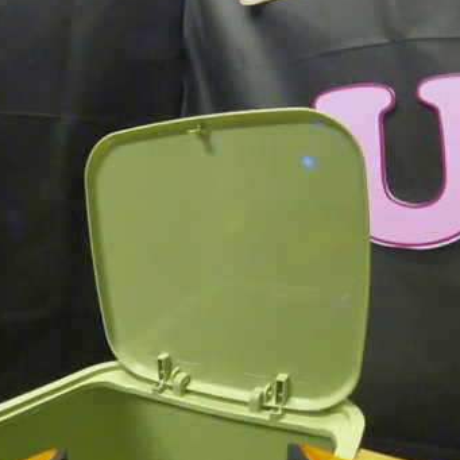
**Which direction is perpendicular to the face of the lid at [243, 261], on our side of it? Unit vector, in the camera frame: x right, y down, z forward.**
[-0.46, 0.11, -0.88]

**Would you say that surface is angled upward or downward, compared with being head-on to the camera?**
down

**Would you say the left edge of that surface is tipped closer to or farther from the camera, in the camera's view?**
farther

